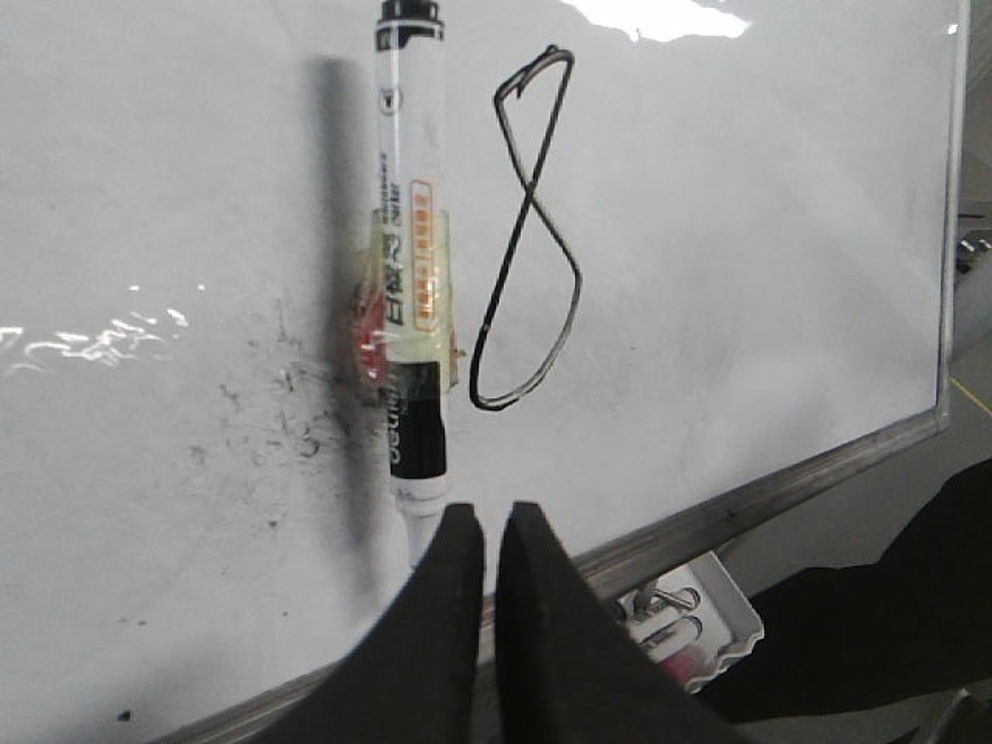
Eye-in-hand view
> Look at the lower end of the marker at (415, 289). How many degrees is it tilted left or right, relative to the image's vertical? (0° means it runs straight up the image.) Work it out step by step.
Ends: lower (424, 562); upper (404, 0)
Result: right by 2°
